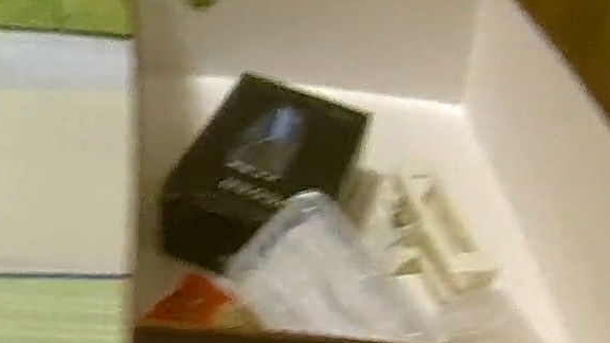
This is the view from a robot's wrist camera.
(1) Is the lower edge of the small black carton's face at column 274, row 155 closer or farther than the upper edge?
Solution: Closer
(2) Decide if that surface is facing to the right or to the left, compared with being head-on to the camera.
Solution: Right
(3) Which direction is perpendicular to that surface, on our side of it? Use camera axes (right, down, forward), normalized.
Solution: [0.20, -0.80, -0.57]
